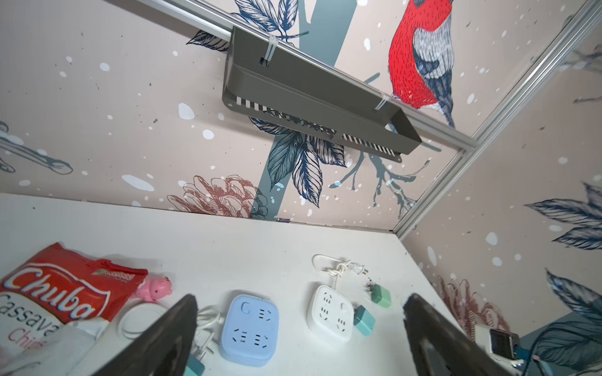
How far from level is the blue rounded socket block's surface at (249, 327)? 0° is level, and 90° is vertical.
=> 1°
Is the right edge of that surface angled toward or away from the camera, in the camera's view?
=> Away from the camera
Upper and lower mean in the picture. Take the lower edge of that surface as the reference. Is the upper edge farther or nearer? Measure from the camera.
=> Farther
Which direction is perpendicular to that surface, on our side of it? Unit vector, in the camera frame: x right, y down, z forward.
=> x=0.39, y=-0.76, z=-0.52
